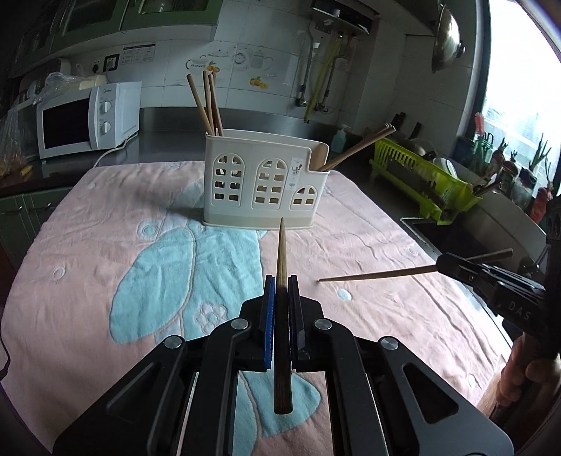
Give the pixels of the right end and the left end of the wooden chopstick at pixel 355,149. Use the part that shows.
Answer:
393,126 and 317,173
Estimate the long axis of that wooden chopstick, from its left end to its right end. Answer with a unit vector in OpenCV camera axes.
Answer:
[0.68, -0.38, -0.62]
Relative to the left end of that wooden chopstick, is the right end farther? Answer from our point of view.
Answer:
no
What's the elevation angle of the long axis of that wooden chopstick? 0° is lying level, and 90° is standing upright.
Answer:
53 degrees
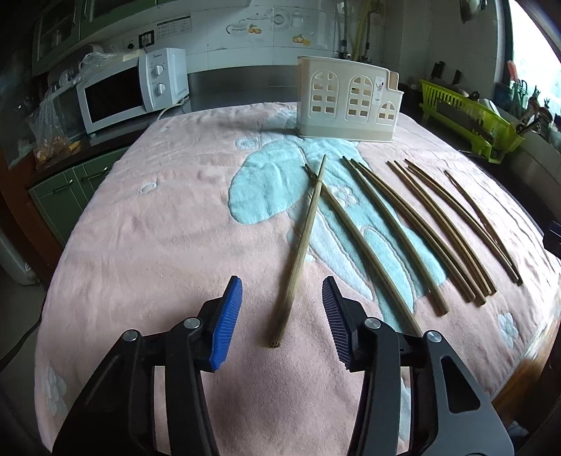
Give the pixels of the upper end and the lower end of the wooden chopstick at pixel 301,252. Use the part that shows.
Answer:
325,155 and 273,347
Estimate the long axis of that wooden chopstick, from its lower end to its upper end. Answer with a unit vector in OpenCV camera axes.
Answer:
[0.27, -0.70, 0.66]
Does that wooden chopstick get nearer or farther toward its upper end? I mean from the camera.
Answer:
farther
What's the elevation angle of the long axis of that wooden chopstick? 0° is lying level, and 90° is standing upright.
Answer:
2 degrees
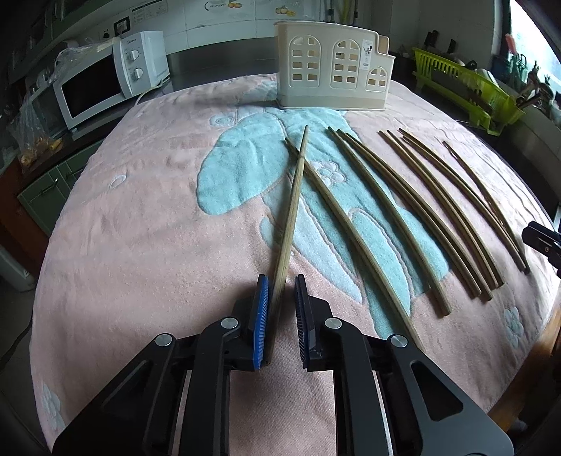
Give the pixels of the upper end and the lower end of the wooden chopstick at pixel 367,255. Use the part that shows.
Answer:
303,163 and 420,352
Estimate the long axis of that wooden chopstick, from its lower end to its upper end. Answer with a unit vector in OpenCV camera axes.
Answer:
[-0.34, -0.75, 0.57]
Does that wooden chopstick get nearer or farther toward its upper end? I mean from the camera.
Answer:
farther
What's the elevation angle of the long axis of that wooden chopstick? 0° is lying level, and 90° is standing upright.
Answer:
0 degrees
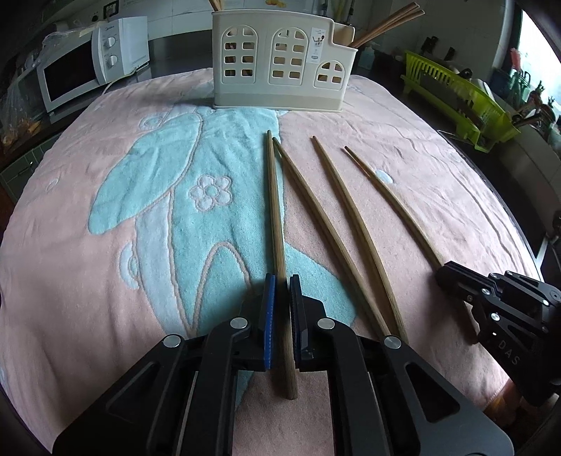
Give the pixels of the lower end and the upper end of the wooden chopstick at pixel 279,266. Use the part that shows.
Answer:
291,399 and 269,130
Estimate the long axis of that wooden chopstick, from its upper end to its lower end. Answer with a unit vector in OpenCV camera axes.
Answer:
[0.07, 0.83, -0.56]
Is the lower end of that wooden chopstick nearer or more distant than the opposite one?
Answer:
nearer
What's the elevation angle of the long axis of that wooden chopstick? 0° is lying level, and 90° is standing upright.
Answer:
1 degree
